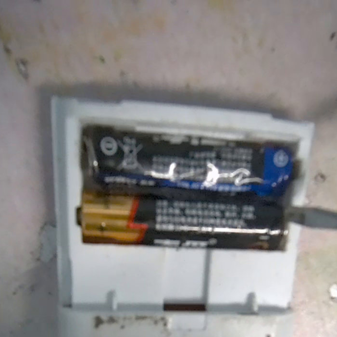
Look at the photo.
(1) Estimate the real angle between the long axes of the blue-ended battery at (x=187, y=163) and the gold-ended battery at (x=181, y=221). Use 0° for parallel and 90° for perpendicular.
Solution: 2 deg.
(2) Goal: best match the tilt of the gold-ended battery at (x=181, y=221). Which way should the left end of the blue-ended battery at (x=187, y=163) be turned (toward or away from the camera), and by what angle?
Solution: 0 deg.
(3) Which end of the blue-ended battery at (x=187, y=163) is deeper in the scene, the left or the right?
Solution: Right.
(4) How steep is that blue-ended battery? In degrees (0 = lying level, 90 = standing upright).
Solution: 0 deg.
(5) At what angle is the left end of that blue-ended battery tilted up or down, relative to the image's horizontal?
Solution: Up by 5 deg.
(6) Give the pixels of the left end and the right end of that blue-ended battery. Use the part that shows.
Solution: (x=82, y=154) and (x=294, y=174)
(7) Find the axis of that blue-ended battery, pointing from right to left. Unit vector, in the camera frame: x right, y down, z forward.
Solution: [-0.99, -0.08, -0.14]
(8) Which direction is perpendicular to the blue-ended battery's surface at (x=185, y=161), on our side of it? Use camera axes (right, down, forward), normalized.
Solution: [0.15, -0.24, -0.96]
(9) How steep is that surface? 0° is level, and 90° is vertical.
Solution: 6 deg.
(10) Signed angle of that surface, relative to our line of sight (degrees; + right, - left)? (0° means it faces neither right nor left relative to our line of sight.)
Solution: 12
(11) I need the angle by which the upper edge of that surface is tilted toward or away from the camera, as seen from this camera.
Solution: Away by 15 deg.
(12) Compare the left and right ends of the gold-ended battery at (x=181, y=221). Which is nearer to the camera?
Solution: Left.
